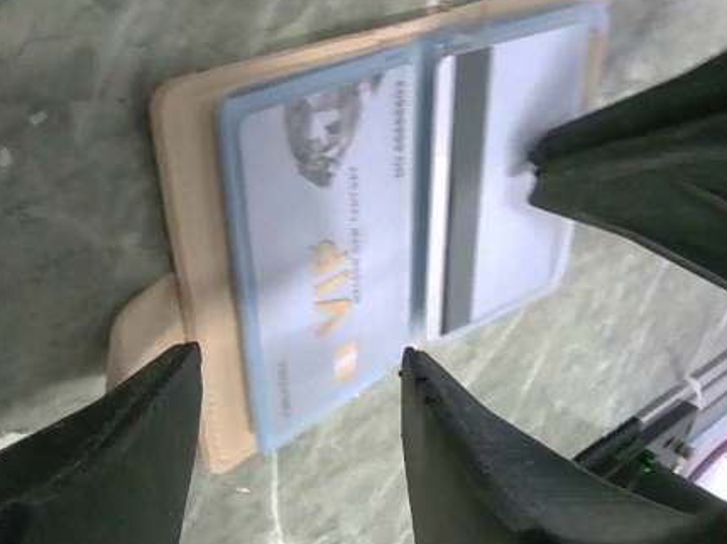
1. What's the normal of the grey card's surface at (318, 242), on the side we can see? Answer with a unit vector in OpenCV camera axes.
x=0.65, y=0.36, z=-0.67
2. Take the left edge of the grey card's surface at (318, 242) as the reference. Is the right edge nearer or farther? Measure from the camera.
Farther
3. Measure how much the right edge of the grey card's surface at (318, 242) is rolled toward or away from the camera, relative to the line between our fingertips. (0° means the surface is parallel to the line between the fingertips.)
Away by 39°
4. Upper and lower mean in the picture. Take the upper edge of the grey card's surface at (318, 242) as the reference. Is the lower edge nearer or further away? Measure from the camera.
Further away
